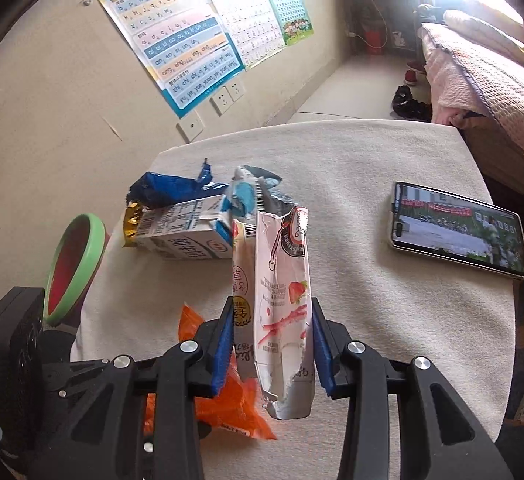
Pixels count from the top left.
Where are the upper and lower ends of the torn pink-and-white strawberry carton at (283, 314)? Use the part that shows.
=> (280, 207) and (284, 419)
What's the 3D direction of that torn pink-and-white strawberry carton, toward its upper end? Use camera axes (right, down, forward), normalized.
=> [0.01, -0.90, 0.44]
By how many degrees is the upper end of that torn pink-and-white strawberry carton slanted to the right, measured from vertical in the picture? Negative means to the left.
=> -1
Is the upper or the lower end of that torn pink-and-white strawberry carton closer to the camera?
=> lower
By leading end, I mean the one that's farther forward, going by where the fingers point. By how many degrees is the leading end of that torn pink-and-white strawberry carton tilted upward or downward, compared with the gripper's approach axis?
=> 52 degrees up
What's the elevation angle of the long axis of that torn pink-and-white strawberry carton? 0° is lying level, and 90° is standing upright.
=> 5 degrees
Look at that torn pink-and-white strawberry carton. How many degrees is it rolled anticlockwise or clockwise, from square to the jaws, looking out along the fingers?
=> 1 degree anticlockwise
